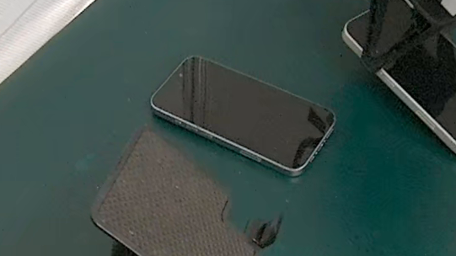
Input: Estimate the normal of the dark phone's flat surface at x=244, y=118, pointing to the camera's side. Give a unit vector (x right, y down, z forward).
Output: x=-0.01, y=-0.73, z=-0.69
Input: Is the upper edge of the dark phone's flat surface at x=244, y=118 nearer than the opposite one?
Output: No
